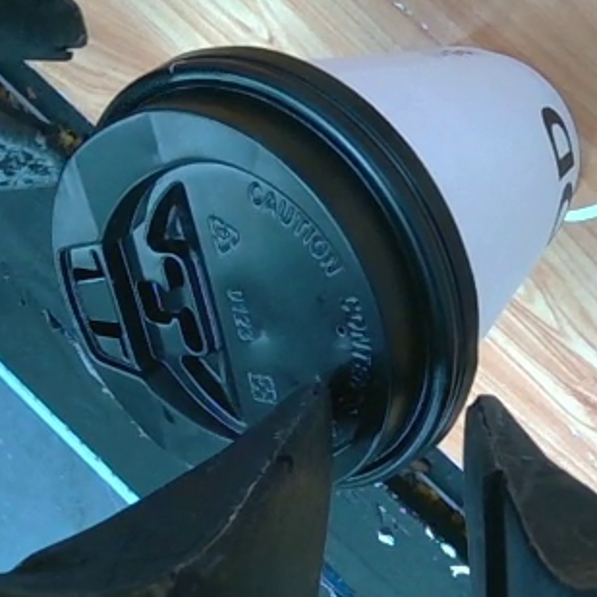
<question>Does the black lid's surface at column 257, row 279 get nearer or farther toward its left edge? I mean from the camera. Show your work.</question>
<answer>Normal (right, down, forward): x=-0.57, y=0.44, z=-0.70
Result: Farther.</answer>
